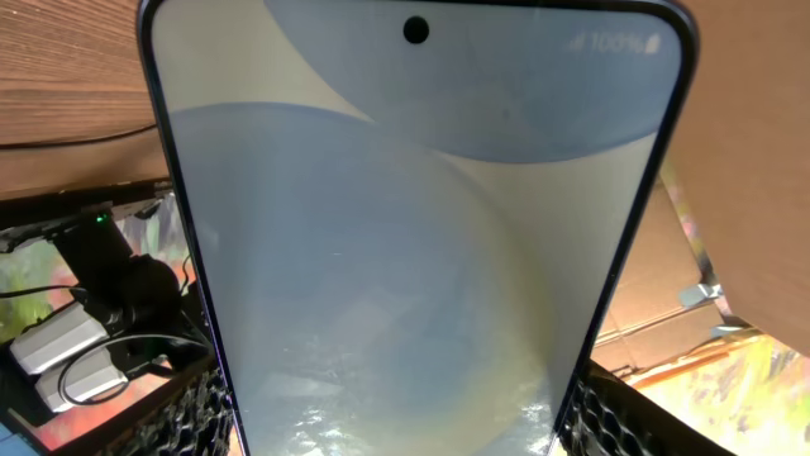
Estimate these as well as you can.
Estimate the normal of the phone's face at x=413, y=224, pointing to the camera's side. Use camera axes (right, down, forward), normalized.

x=-0.01, y=0.47, z=-0.88

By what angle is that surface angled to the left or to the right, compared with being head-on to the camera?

0°

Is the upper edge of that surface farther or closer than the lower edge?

closer

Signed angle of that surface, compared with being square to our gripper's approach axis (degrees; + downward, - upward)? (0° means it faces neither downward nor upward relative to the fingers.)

2

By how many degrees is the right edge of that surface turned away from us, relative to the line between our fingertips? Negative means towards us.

0

